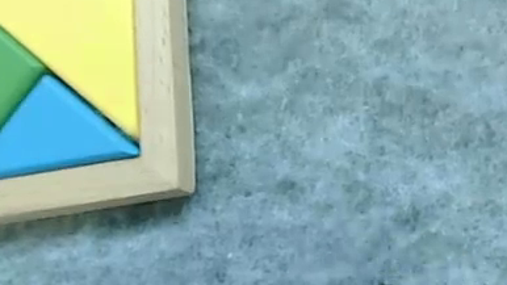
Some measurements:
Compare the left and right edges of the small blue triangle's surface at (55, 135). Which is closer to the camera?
Right.
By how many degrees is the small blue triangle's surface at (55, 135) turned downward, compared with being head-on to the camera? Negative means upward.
-16
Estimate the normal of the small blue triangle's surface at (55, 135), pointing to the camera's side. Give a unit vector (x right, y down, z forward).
(-0.40, -0.21, -0.89)
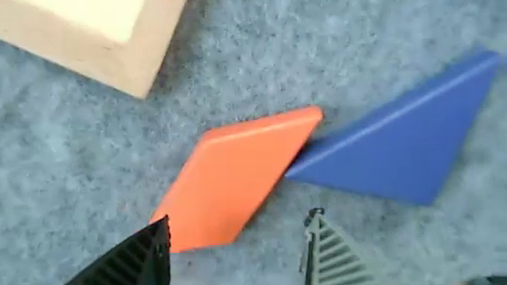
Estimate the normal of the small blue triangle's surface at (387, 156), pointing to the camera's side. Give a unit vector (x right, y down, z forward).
(0.10, 0.37, -0.92)
